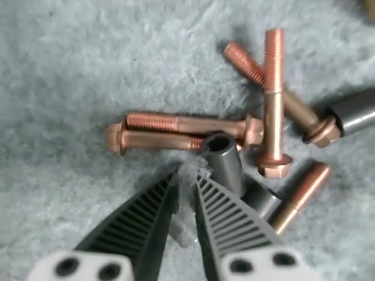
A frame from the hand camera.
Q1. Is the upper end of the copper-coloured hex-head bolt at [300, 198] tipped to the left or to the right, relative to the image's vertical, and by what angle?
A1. To the right by 39 degrees

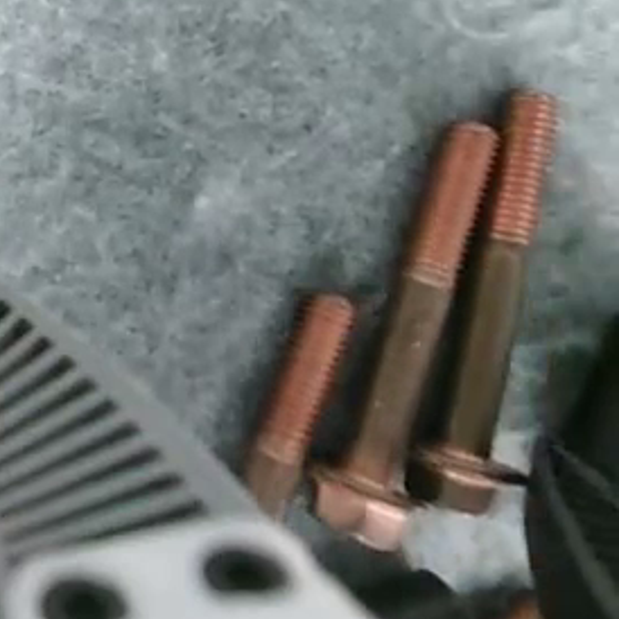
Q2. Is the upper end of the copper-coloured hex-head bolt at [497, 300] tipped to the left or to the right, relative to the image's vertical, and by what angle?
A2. To the right by 11 degrees

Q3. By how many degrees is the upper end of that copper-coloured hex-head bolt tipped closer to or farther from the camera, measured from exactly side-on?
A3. Farther from the camera by 6 degrees

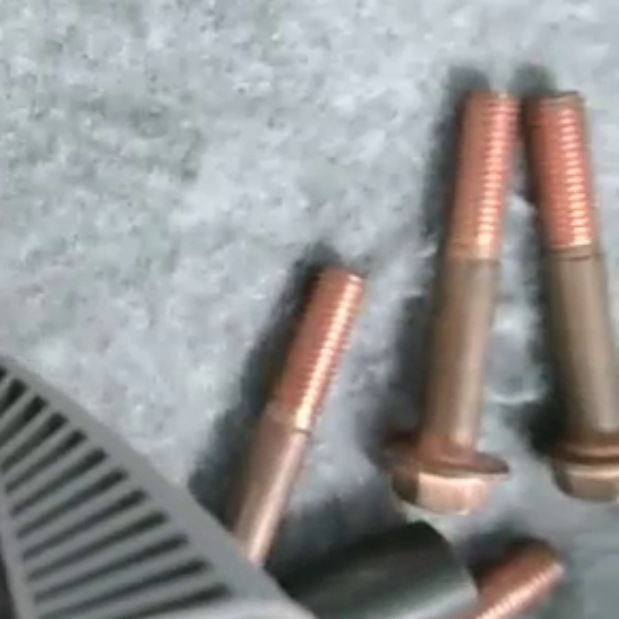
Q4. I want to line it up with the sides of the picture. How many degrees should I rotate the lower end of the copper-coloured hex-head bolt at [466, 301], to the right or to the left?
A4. Turn it to the right by 7 degrees

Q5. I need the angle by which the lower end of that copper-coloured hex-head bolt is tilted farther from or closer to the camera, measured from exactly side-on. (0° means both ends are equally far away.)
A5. Farther from the camera by 3 degrees

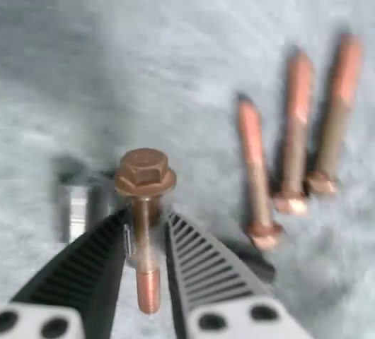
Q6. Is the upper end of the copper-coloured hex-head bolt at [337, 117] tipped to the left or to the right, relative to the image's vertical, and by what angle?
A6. To the right by 12 degrees

